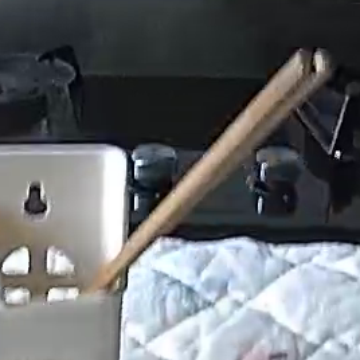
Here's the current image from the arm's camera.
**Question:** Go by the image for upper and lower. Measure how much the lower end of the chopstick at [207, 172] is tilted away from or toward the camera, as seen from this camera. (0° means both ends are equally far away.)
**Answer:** 28° away

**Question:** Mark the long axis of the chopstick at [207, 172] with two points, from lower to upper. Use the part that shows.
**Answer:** [90, 294] and [324, 50]

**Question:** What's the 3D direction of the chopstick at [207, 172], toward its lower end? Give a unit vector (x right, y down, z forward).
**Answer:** x=-0.60, y=0.64, z=0.47

